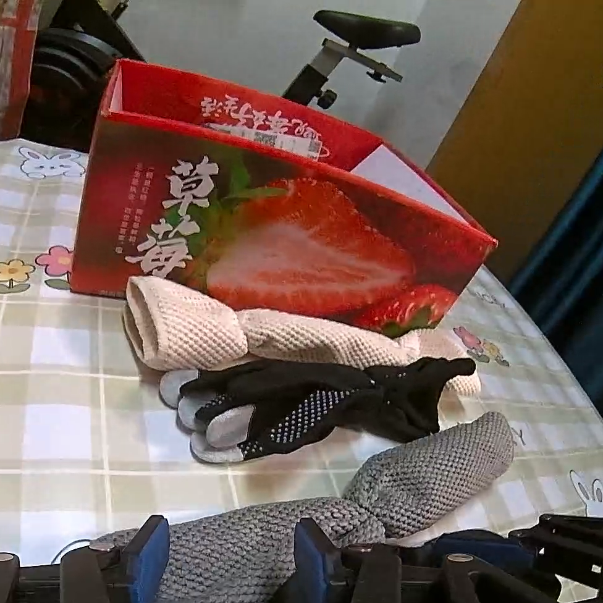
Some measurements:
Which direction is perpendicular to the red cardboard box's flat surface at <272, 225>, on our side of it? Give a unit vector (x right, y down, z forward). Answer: x=0.26, y=0.62, z=-0.74
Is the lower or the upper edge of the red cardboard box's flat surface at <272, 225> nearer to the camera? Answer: the upper edge
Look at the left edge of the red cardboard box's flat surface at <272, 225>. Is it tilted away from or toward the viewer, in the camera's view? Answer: toward the viewer
